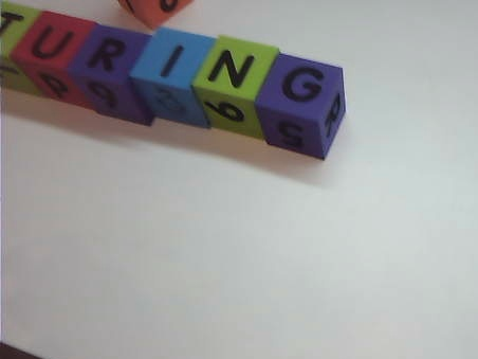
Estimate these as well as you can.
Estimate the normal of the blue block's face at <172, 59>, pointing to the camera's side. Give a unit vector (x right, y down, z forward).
[-0.24, -0.50, -0.83]
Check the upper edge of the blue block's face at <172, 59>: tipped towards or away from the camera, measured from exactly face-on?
away from the camera
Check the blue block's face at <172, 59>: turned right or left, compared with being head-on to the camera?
left
